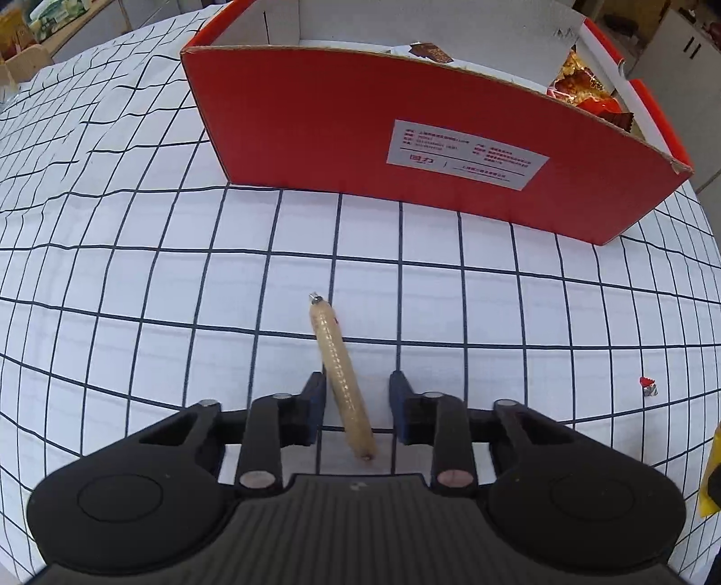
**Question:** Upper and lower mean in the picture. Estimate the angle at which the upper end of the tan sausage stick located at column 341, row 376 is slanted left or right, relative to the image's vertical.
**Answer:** 18 deg left

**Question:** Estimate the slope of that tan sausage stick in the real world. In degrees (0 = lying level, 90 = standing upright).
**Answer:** 4 deg

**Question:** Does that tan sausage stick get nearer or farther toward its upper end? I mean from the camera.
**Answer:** farther

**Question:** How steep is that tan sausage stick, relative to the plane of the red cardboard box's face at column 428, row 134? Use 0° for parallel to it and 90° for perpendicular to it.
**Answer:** 64 deg

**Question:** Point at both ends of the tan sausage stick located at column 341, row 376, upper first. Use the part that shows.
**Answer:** column 314, row 292 and column 370, row 459

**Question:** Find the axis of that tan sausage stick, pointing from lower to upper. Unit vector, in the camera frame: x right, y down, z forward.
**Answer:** [-0.32, -0.88, 0.35]

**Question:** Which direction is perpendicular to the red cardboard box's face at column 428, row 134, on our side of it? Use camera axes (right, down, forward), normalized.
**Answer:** [-0.12, 0.95, -0.28]

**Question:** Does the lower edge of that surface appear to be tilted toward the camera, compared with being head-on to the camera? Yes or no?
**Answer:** no

